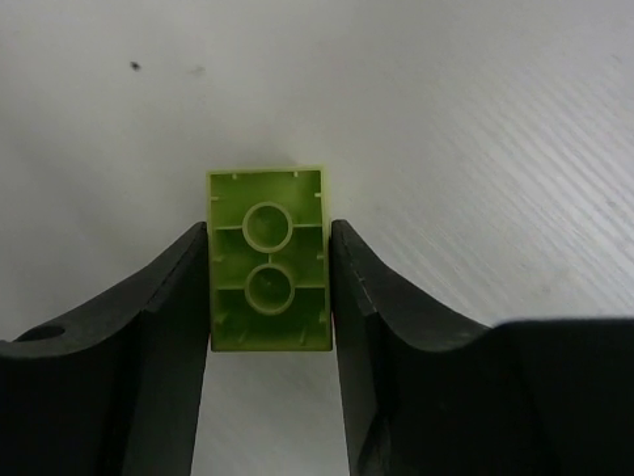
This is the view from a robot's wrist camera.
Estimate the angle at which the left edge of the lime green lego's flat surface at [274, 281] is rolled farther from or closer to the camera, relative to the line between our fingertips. 0°
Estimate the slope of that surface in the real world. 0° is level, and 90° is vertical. 11°
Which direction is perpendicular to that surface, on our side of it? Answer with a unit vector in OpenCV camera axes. (0.04, -0.01, -1.00)
